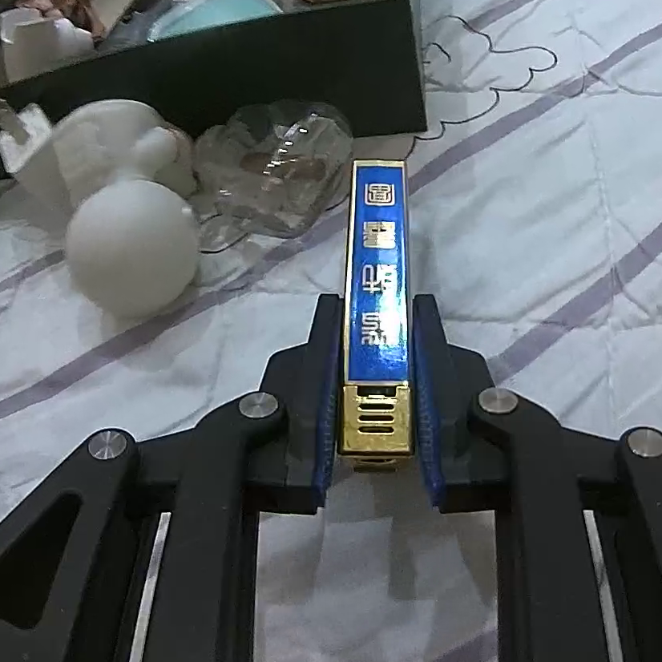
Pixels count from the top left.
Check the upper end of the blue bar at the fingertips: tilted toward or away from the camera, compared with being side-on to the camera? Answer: Away from the camera
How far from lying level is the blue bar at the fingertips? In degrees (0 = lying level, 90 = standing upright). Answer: 3°
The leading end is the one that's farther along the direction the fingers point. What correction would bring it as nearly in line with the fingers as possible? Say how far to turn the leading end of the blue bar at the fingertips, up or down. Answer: Turn it down by 38°
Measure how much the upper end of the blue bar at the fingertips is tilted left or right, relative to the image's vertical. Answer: Left by 1°
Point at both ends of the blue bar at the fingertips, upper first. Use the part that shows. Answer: (374, 160) and (380, 466)
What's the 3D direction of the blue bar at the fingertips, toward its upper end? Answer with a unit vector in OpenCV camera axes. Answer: x=0.03, y=-0.94, z=0.35
